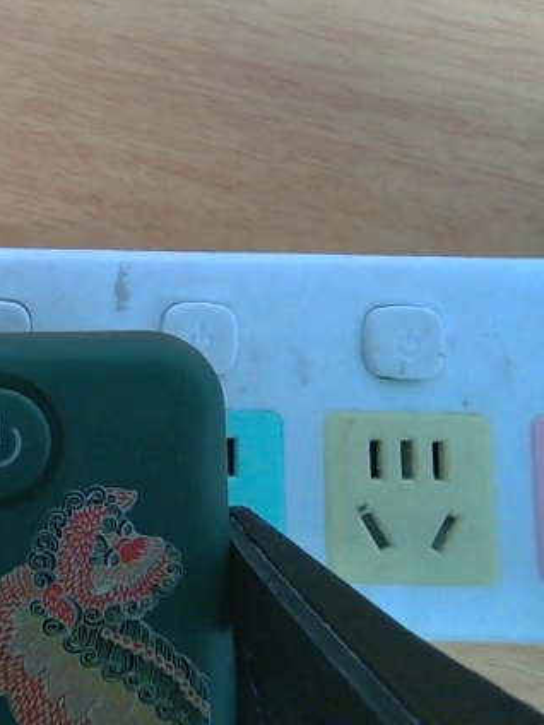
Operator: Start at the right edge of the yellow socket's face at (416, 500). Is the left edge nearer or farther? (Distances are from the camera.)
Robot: Nearer.
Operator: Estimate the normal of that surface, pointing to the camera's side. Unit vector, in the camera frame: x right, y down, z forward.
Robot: x=0.36, y=-0.03, z=-0.93
